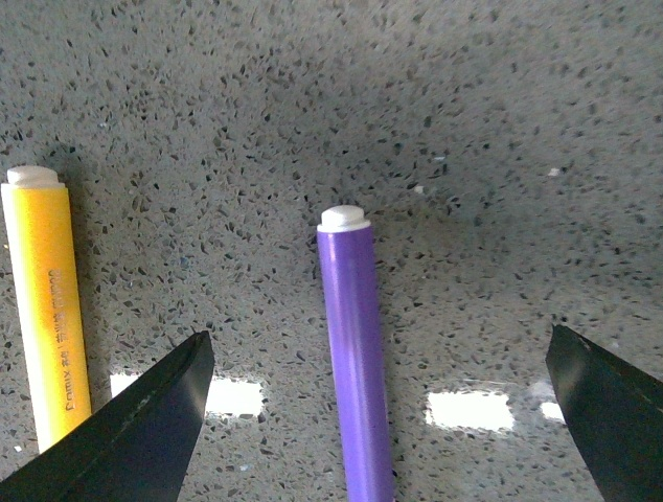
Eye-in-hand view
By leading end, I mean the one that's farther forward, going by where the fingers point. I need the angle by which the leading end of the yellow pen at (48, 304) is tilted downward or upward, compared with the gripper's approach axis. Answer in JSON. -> {"direction": "up", "degrees": 71}
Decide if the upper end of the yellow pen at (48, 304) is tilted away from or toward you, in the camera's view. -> Toward
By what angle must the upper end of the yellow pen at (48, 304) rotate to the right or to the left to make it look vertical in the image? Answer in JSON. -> {"turn": "right", "degrees": 6}
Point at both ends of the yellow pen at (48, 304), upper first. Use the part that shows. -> (33, 166) and (64, 444)
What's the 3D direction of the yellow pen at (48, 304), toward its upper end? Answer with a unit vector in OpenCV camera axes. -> (0.02, -0.98, -0.17)
